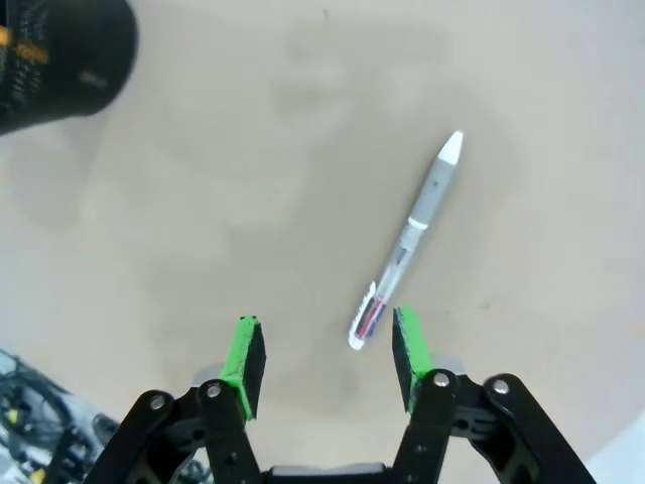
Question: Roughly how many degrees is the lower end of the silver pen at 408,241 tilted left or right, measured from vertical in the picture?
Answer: Left by 27°

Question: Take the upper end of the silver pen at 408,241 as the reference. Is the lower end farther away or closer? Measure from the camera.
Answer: Farther away

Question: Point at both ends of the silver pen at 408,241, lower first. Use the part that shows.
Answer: 351,347 and 461,132

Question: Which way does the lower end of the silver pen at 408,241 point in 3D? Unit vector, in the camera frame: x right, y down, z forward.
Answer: [-0.34, 0.84, 0.42]

